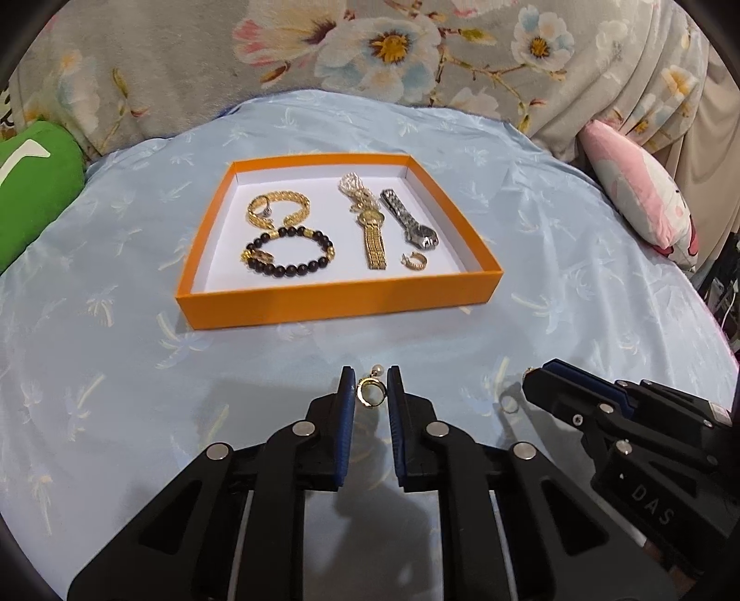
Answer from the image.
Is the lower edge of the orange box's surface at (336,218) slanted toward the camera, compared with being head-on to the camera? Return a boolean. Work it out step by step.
Normal (right, down, forward): (0.11, -0.65, -0.76)
Result: True
